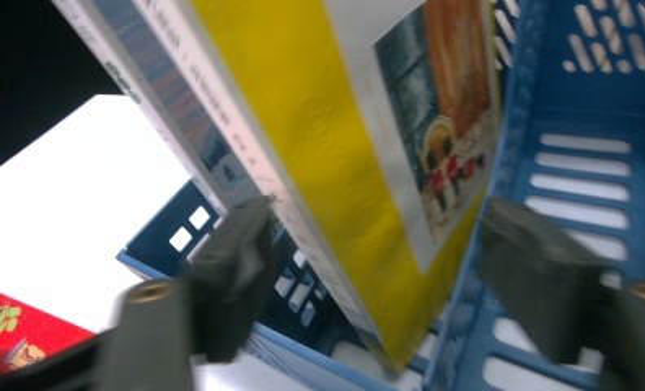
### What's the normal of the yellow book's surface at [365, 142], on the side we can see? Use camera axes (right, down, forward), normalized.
x=0.64, y=0.18, z=-0.74

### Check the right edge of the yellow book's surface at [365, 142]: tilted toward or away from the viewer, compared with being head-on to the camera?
away

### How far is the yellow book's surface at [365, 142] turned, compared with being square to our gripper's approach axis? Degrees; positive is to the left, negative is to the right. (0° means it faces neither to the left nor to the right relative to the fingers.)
-43

